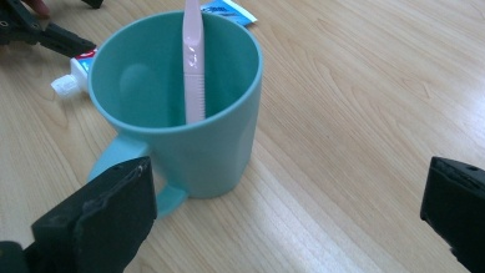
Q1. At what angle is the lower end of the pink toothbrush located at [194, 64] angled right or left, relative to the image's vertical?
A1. 2° right

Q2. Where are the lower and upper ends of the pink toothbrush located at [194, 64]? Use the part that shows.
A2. [195, 122] and [192, 0]

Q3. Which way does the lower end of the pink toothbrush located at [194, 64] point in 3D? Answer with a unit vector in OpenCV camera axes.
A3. [-0.02, 0.97, 0.24]

